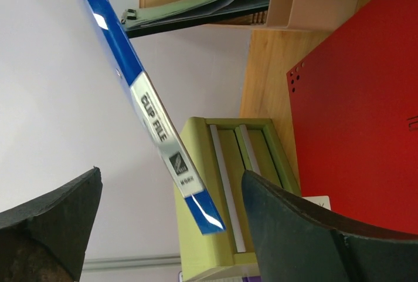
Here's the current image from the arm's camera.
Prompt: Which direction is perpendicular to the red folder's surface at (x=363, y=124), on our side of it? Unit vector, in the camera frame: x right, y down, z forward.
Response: [-0.96, -0.03, -0.29]

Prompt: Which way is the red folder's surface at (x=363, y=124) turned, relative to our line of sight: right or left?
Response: Left

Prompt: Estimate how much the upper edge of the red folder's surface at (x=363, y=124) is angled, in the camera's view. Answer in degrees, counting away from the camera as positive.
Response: 4

